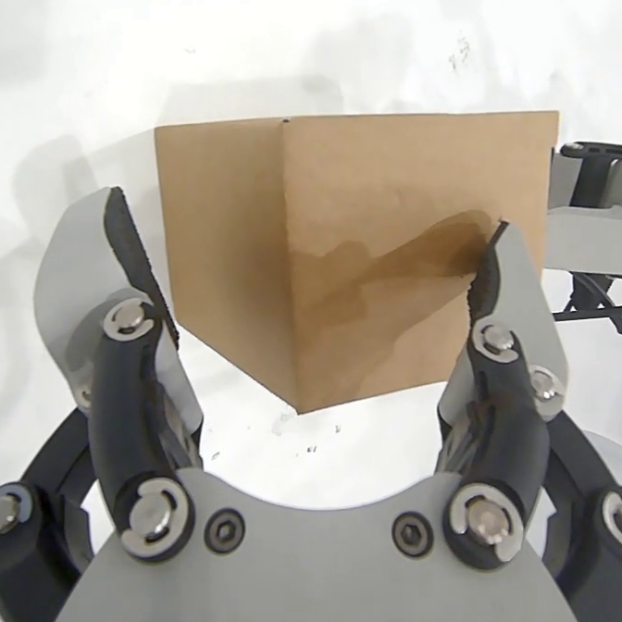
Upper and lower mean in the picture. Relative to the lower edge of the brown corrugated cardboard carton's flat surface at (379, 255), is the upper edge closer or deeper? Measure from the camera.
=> closer
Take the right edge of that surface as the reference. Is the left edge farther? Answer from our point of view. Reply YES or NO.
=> NO
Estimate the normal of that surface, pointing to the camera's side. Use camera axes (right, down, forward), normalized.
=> x=0.41, y=0.37, z=-0.84
